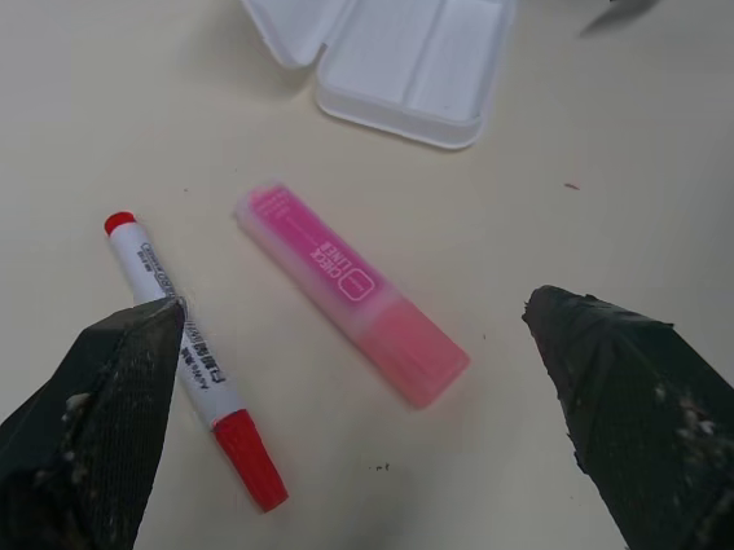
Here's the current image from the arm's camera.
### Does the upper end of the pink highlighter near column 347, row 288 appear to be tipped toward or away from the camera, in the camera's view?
away from the camera

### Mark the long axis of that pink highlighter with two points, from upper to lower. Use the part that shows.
column 252, row 191 and column 445, row 388

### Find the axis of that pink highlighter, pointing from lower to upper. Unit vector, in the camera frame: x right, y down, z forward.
(-0.68, -0.68, 0.29)

